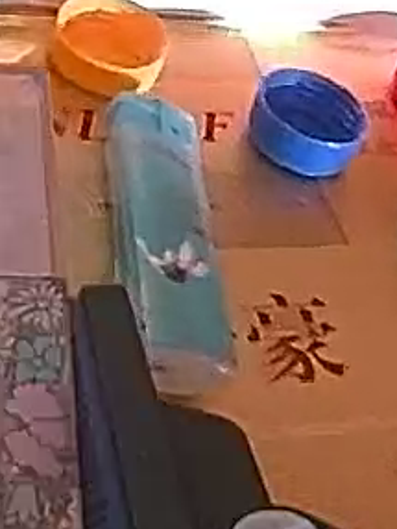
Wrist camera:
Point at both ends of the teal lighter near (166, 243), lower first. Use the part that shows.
(191, 396) and (139, 91)
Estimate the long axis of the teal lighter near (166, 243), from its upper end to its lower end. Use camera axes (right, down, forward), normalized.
[0.15, 0.75, -0.64]
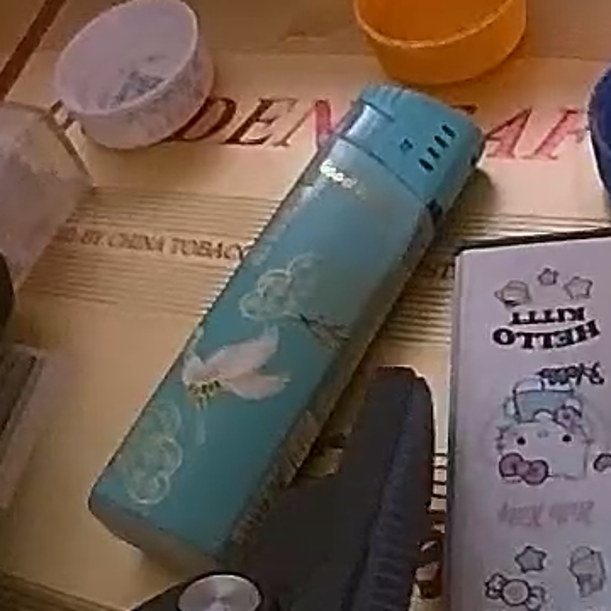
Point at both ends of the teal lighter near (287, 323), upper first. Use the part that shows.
(435, 93) and (146, 555)
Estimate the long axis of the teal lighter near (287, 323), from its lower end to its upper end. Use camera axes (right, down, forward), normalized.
[0.49, -0.77, 0.41]
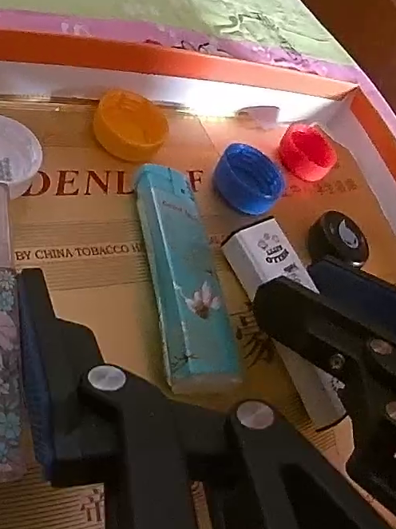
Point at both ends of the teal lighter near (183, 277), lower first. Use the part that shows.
(205, 394) and (154, 161)
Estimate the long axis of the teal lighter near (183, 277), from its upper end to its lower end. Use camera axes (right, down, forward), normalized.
[0.23, 0.83, -0.51]
